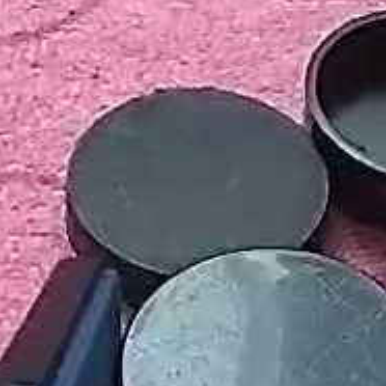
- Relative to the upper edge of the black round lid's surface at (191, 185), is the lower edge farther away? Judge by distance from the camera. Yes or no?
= no
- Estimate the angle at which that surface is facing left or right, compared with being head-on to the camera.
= 1° right
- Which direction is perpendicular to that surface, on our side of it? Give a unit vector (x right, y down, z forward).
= x=0.02, y=-0.69, z=-0.73
